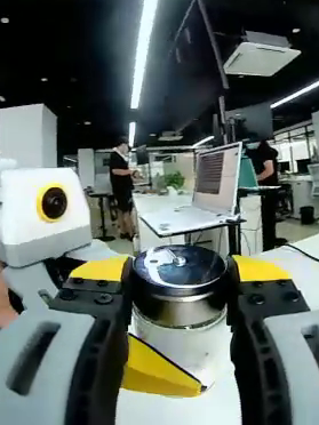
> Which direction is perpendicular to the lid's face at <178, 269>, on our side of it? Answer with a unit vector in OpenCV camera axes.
(-0.01, -0.88, -0.48)
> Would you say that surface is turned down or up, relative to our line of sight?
Up.
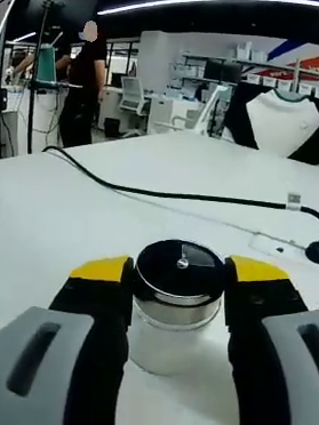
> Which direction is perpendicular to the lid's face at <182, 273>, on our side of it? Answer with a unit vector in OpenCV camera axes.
(0.09, -0.84, -0.53)
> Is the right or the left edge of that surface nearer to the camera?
Left.
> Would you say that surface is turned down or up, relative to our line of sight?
Up.
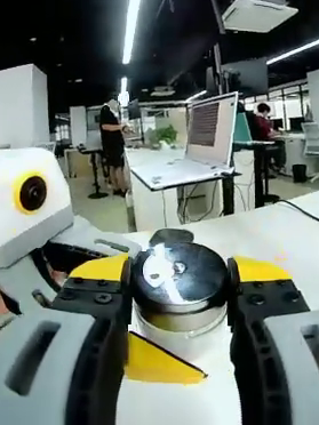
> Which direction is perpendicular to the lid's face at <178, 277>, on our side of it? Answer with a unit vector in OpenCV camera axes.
(-0.01, -0.80, -0.60)
